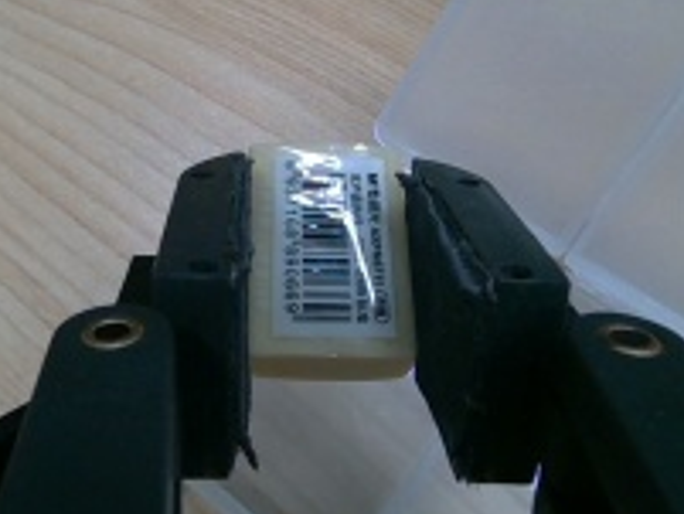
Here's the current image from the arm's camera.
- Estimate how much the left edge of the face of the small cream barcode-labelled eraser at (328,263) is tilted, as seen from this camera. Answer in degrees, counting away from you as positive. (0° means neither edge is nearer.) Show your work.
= Normal (right, down, forward): x=0.14, y=-0.42, z=-0.89
Result: -8
